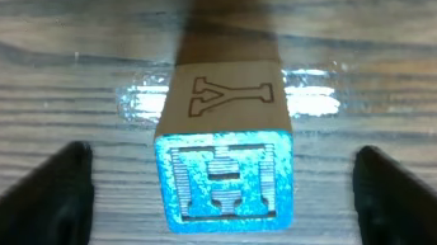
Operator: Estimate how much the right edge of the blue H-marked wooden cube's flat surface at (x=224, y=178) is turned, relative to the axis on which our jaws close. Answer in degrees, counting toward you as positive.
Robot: 1
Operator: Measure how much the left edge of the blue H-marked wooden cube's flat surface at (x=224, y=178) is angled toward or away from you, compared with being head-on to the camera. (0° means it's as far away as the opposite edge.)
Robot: 3° away
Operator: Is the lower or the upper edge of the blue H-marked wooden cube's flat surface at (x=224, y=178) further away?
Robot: lower
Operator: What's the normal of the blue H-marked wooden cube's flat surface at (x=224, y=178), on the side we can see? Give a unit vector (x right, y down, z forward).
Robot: x=-0.05, y=0.59, z=-0.81
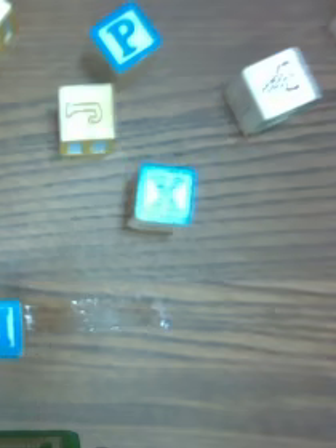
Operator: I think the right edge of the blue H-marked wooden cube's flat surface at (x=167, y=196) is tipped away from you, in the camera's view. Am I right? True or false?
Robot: true
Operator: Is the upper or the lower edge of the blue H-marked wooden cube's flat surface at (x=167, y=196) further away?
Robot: upper
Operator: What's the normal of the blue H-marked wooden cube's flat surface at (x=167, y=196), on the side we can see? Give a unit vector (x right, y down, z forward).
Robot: x=0.20, y=-0.15, z=-0.97
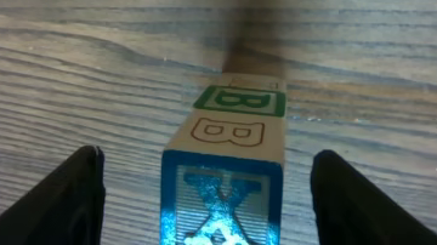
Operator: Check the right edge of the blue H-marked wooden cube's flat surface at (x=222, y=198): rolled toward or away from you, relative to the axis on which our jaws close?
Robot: toward
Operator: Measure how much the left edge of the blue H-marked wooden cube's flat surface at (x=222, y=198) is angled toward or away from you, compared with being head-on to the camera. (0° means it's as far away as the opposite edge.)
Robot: 10° away
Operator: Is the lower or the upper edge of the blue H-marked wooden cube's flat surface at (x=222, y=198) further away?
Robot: lower
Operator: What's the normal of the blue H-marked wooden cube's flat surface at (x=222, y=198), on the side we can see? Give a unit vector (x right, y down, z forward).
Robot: x=-0.17, y=0.31, z=-0.94
